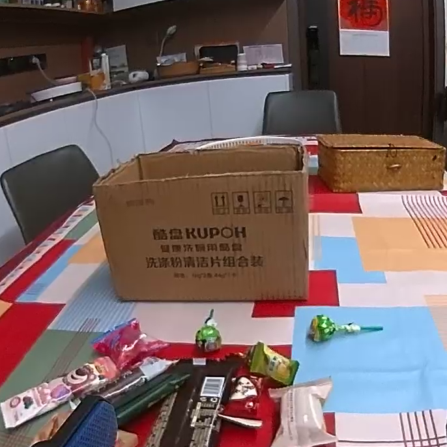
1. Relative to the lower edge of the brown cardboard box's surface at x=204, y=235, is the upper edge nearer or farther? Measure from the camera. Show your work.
Normal (right, down, forward): (-0.18, 0.40, -0.90)
Result: Nearer.
